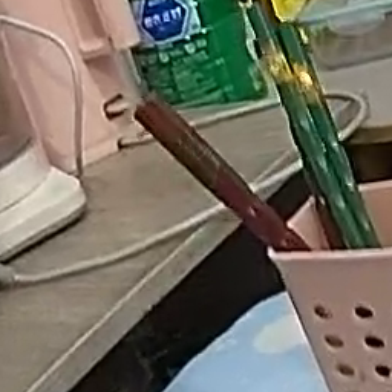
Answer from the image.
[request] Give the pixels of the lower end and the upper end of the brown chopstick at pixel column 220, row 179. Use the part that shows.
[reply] column 300, row 257 and column 143, row 100
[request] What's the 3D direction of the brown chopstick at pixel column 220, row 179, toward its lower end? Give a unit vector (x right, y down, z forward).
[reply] [0.71, 0.68, 0.19]
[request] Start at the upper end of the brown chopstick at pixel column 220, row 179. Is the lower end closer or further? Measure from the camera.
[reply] Further.
